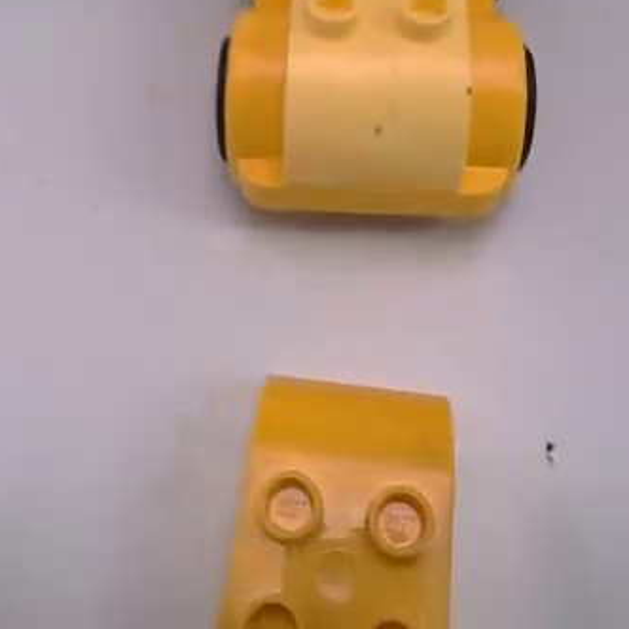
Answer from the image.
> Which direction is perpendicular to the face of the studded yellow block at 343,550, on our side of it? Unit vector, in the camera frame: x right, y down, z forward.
[-0.01, -0.34, -0.94]
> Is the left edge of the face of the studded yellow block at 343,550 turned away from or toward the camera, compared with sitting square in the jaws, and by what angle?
0°
